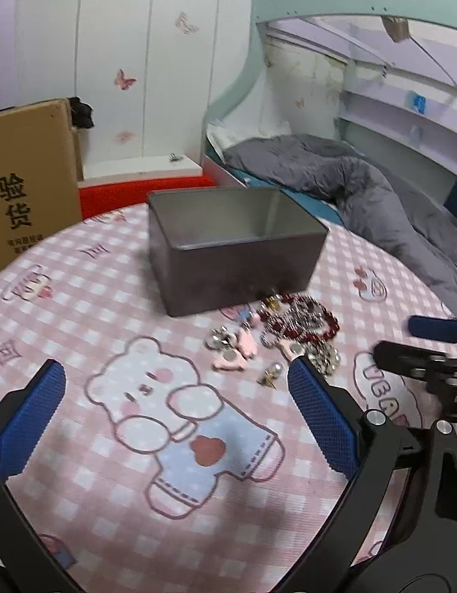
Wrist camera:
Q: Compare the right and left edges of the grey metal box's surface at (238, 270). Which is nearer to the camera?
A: Left.
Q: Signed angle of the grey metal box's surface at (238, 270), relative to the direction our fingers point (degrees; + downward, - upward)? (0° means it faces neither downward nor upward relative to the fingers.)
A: 26
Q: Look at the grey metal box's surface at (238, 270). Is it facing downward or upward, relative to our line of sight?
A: Down.
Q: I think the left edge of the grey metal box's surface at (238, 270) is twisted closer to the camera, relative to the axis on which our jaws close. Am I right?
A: Yes.
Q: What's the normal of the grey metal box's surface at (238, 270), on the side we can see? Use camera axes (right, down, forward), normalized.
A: x=0.39, y=0.68, z=-0.63
